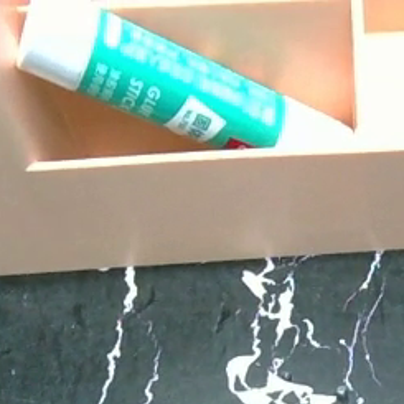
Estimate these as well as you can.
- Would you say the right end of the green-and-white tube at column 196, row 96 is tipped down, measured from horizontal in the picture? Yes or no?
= Yes.
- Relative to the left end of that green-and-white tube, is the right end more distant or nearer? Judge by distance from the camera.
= More distant.
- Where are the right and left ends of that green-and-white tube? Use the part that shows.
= column 348, row 146 and column 20, row 39
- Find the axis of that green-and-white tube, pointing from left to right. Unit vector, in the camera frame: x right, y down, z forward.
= [0.94, 0.20, 0.29]
